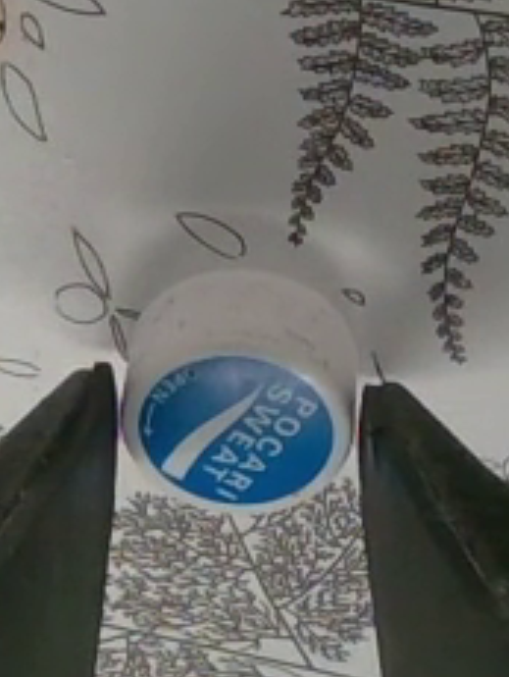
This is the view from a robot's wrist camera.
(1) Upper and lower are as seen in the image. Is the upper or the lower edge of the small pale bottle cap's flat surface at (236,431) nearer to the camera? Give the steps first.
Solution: Normal (right, down, forward): x=-0.04, y=0.57, z=-0.82
Result: upper
